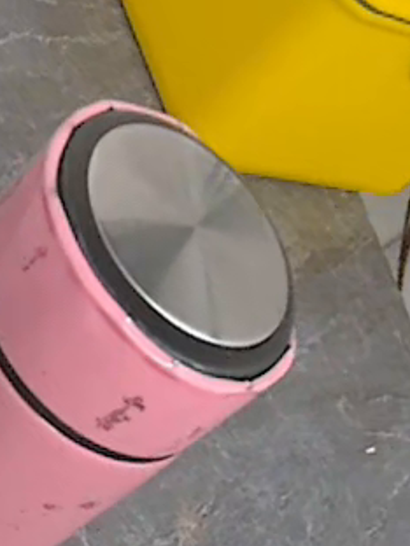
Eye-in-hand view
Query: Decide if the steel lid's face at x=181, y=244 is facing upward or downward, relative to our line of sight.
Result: Upward.
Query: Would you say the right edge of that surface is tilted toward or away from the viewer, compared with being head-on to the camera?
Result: Away from the viewer.
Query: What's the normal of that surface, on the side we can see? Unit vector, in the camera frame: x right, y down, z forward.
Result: x=0.58, y=-0.51, z=-0.63
